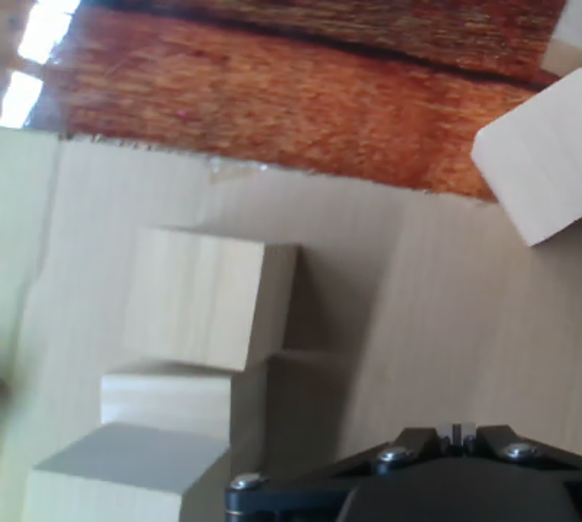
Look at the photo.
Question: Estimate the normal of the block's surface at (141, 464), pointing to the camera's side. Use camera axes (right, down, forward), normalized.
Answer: [0.16, -0.98, -0.12]

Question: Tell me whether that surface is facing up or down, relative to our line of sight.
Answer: Up.

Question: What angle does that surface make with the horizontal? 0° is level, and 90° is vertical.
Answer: 86 deg.

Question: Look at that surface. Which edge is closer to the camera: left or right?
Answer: The left edge.

